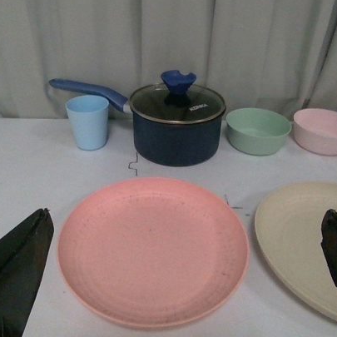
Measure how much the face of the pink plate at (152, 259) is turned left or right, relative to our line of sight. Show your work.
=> Normal (right, down, forward): (0.04, -0.81, -0.58)
Result: 1° right
